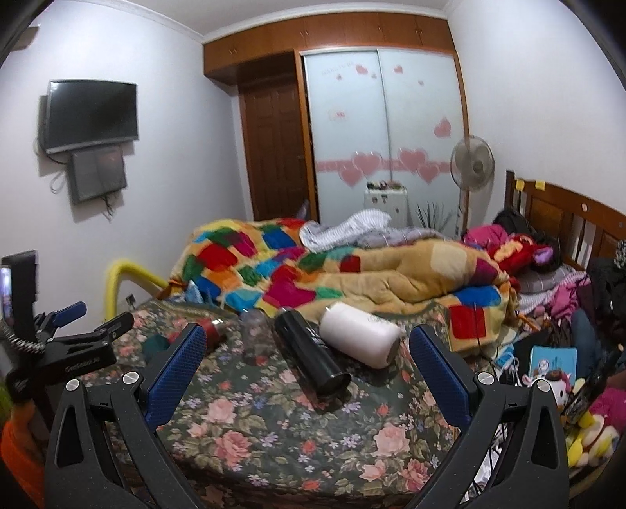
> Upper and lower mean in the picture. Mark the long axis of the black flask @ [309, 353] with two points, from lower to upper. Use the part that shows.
[338, 393] and [281, 311]
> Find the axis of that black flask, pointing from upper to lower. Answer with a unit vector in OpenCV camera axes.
(0.45, 0.34, -0.83)
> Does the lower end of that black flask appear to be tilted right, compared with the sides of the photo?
Yes.
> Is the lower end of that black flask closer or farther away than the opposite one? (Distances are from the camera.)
Closer.
